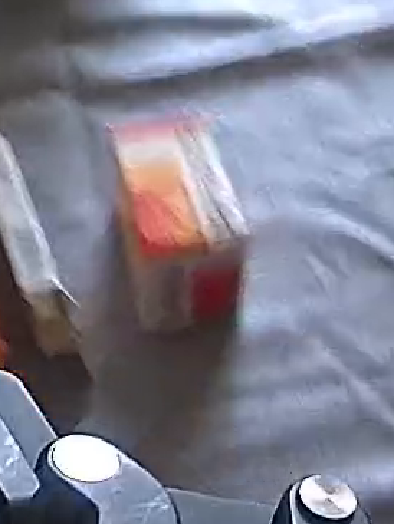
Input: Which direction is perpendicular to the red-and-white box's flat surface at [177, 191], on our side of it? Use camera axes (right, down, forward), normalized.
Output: x=0.05, y=-0.68, z=-0.73
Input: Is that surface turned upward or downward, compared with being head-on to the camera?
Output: up
